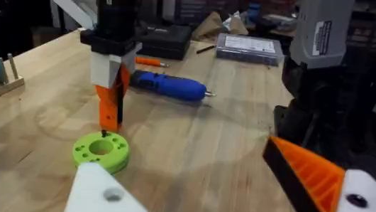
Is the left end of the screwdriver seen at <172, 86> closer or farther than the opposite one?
Farther.
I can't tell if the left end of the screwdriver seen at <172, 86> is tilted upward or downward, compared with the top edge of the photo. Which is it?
Up.
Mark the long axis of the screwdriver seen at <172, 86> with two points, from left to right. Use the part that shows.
<131, 77> and <215, 95>
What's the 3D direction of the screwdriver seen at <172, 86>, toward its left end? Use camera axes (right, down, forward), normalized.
[-0.95, -0.23, 0.19]
